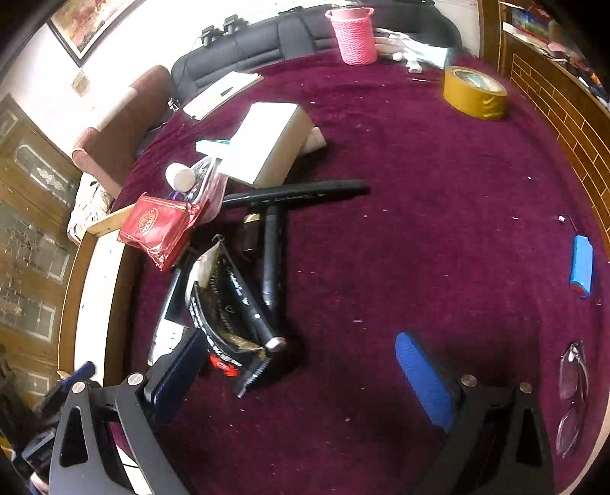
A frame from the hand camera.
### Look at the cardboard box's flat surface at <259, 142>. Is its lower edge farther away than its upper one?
no

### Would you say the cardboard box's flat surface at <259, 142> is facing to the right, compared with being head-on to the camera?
no

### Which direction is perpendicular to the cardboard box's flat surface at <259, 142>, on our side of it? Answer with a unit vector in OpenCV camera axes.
x=-0.44, y=-0.15, z=-0.89

